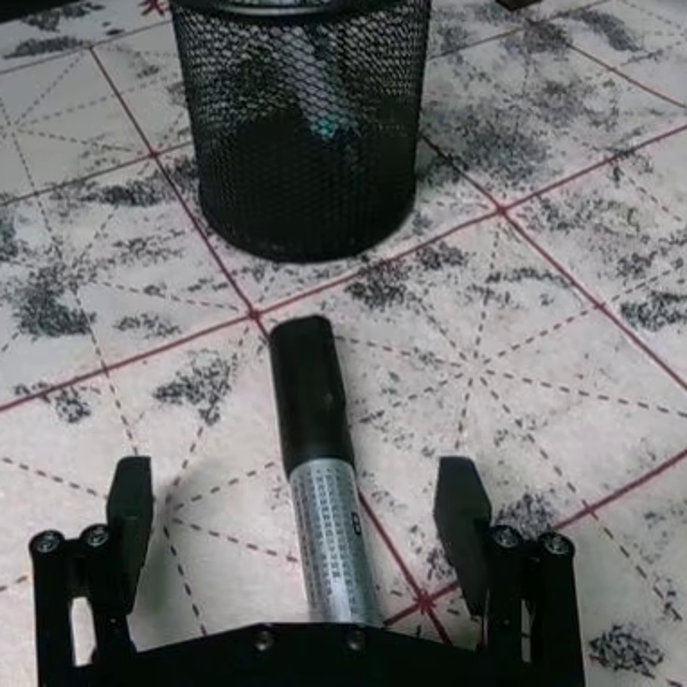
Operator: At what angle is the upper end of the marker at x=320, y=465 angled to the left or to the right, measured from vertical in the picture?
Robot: 8 deg left
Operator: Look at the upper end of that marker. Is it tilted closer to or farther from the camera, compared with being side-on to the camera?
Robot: Farther
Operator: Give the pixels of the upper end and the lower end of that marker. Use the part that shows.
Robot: x=299, y=318 and x=343, y=630
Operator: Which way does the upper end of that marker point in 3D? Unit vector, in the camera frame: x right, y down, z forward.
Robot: [-0.15, -0.85, 0.51]
